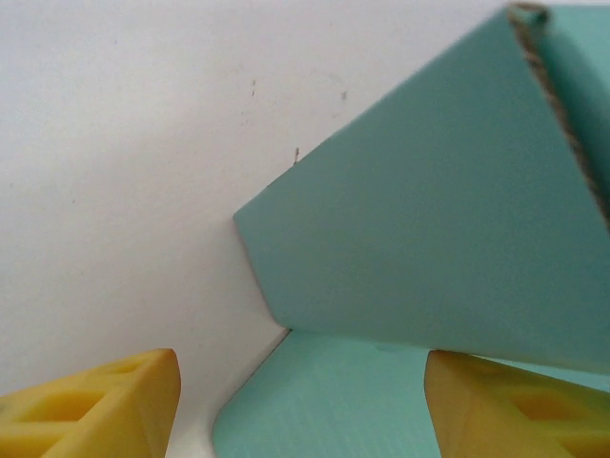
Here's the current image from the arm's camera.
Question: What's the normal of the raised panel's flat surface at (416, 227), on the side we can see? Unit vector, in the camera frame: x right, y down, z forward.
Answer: (-0.76, 0.37, -0.53)

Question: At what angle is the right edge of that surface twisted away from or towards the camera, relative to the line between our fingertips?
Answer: 49° towards

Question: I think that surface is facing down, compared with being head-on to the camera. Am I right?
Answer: yes

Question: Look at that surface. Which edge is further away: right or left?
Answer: left

